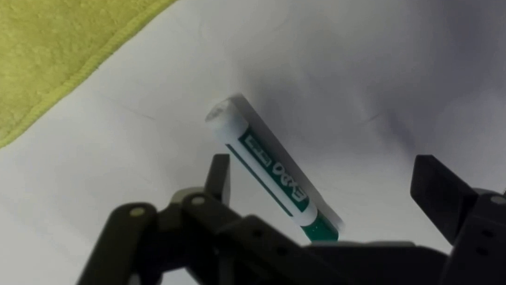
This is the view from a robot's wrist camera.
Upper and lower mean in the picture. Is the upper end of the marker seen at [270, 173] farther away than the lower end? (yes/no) no
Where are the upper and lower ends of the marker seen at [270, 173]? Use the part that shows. [213, 107] and [332, 244]
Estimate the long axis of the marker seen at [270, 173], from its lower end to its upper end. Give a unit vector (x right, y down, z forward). (-0.59, -0.69, -0.42)
